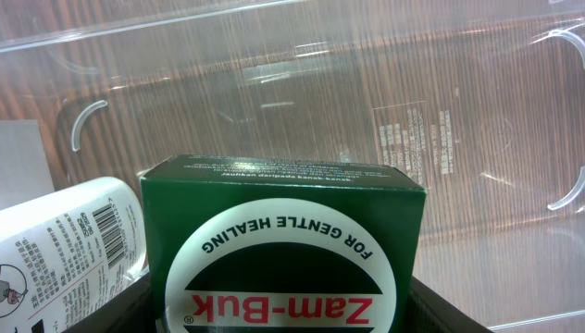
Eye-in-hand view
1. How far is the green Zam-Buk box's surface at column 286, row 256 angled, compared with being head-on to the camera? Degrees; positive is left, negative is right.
-2
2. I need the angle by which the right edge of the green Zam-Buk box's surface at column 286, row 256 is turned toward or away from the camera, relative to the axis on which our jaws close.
2° away from the camera
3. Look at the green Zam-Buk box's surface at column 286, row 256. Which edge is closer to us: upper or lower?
the upper edge
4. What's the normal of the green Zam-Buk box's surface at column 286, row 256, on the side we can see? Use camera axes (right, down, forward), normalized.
x=0.04, y=0.20, z=-0.98
